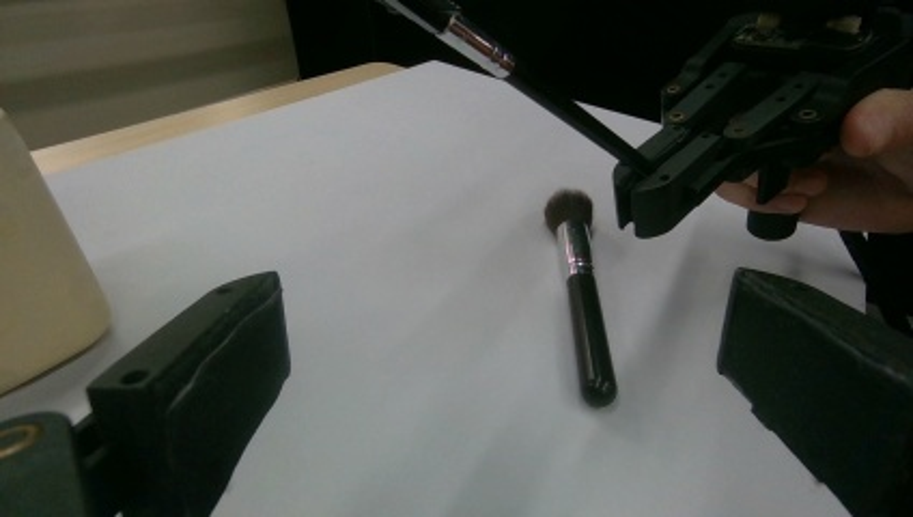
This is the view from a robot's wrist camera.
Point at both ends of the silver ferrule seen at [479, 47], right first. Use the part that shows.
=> [512, 71] and [445, 23]
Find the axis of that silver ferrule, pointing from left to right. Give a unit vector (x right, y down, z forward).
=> (0.73, 0.20, 0.66)
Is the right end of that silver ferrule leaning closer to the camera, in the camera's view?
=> No
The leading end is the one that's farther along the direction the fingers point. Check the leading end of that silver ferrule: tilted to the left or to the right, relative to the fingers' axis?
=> To the right
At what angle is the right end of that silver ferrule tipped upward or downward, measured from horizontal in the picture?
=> Downward by 35 deg
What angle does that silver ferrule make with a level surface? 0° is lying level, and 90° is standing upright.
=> 31 deg
